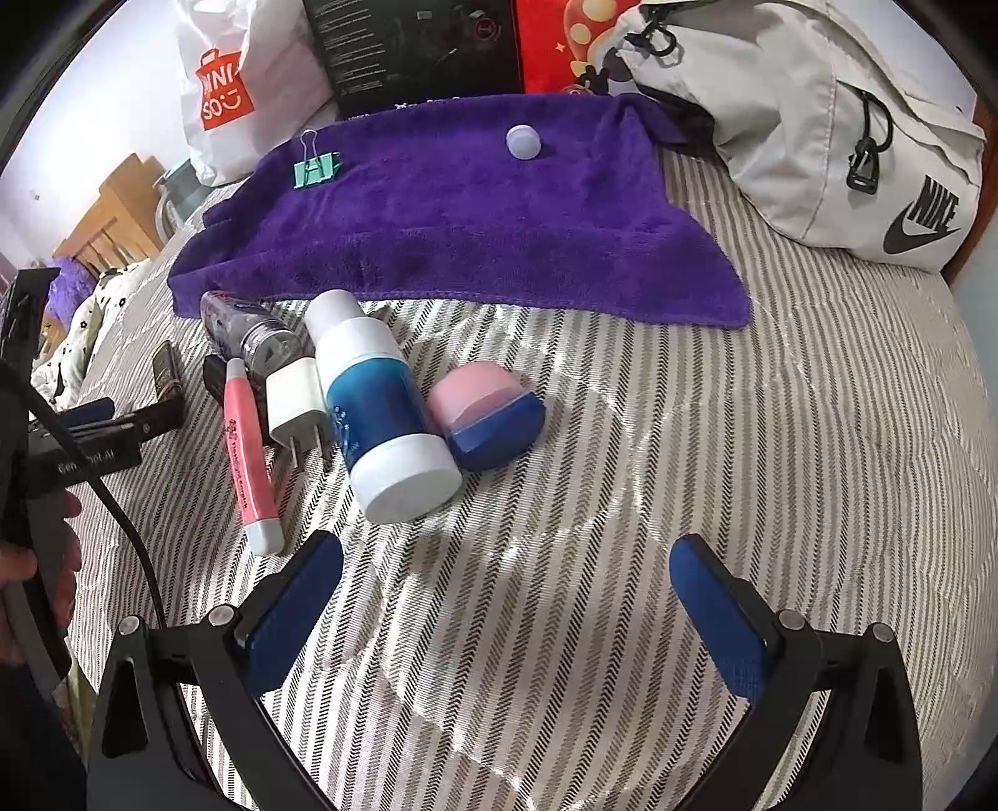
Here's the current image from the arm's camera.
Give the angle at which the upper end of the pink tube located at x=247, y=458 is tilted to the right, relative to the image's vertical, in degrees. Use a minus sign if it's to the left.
-9
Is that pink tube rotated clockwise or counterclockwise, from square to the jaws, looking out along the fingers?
CCW
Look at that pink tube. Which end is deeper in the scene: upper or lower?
upper
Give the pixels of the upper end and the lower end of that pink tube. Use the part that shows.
x=236, y=357 and x=269, y=556
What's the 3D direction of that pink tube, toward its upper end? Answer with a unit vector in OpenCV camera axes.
x=-0.32, y=-0.92, z=0.24
